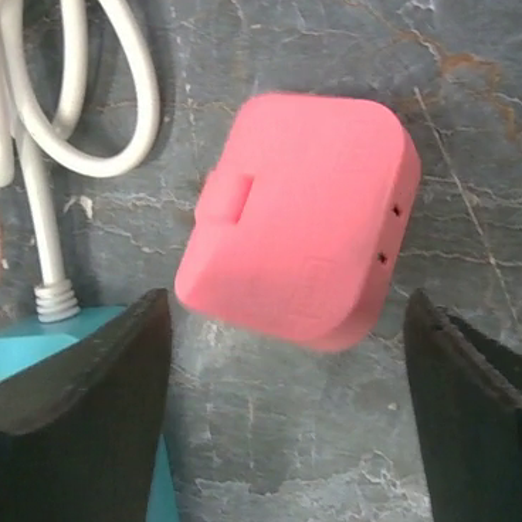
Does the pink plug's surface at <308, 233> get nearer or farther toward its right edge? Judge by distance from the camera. nearer
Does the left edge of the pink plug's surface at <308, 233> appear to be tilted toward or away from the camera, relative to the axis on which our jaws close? away
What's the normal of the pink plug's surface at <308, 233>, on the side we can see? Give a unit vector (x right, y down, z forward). (-0.41, -0.09, -0.91)
